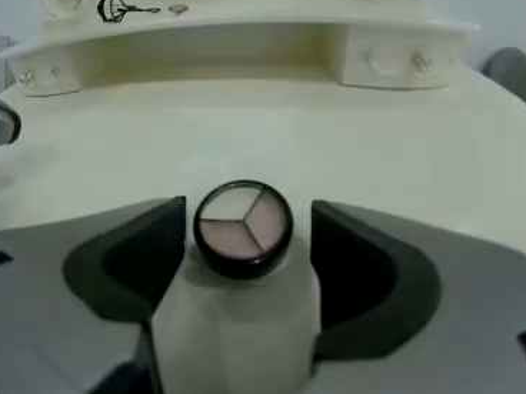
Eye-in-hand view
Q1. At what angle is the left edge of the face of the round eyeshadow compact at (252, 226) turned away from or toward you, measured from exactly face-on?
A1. away from me by 2°

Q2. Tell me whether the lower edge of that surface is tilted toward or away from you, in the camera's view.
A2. toward me

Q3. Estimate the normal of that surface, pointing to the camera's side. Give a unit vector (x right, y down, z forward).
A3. x=0.00, y=-0.67, z=-0.74

